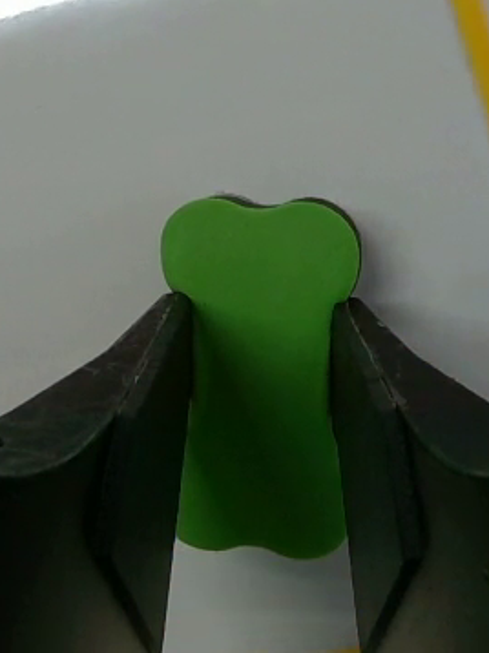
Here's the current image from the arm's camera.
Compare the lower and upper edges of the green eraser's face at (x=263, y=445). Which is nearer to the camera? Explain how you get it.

Normal (right, down, forward): [-0.18, 0.24, -0.95]
Result: The upper edge.

